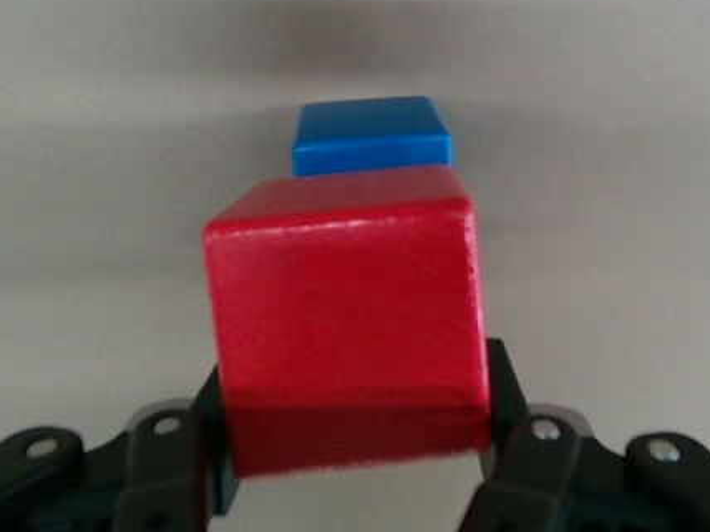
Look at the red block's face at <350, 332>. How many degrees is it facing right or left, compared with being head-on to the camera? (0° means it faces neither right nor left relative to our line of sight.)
6 degrees left.

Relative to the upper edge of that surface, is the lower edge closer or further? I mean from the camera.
Further.

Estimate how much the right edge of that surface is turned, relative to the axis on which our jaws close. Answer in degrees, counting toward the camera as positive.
0

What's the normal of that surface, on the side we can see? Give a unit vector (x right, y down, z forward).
(-0.09, 0.30, -0.95)

